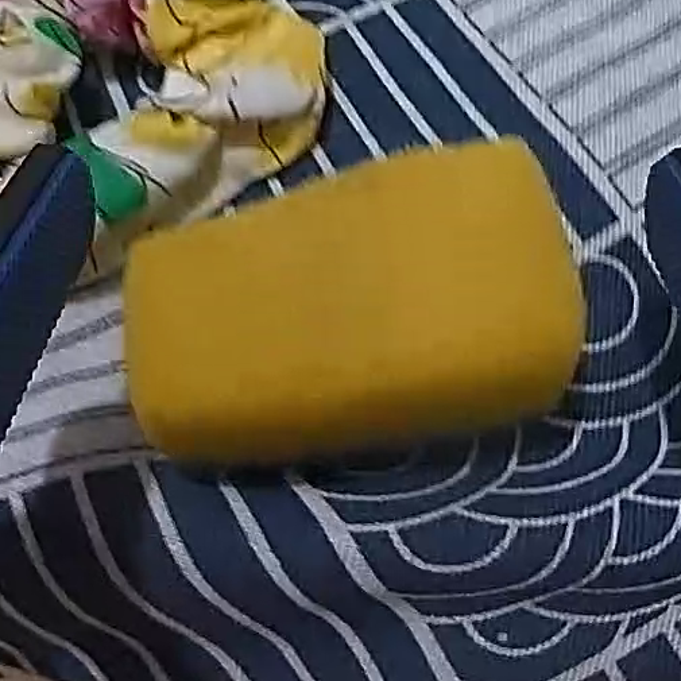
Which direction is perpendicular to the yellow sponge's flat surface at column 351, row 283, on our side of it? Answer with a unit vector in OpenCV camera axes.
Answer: [-0.08, -0.39, -0.92]
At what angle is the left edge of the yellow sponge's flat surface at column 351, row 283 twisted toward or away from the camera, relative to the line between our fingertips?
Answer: 4 deg away
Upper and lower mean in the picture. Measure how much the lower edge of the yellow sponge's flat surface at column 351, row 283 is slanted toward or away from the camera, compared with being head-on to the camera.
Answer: 27 deg toward
